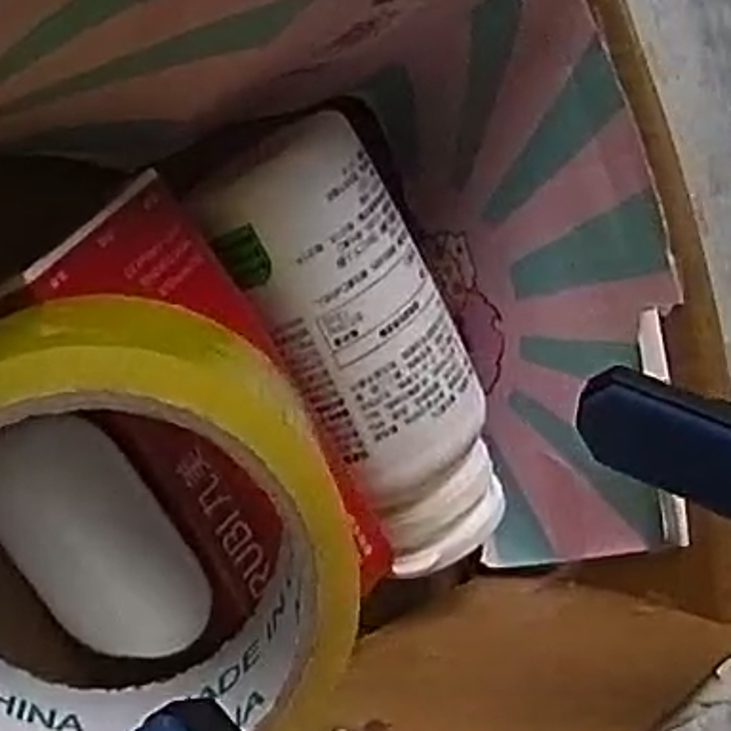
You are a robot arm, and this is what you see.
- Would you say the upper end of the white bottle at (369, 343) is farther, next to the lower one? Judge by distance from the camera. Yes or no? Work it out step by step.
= Ends: upper (263, 129); lower (456, 564)
Axis, lower to upper (right, down, forward): (-0.41, -0.85, -0.33)
Result: No.
